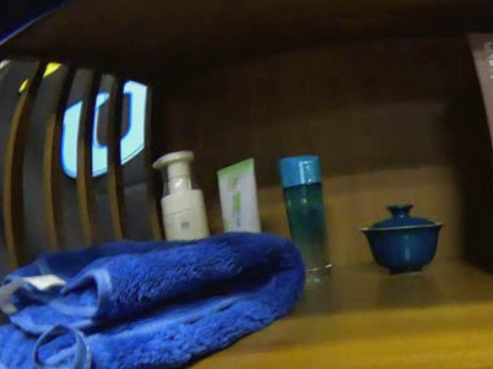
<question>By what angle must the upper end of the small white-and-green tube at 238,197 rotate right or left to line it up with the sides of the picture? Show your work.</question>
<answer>Ends: upper 234,160; lower 243,234
Result: turn it right by 7°</answer>
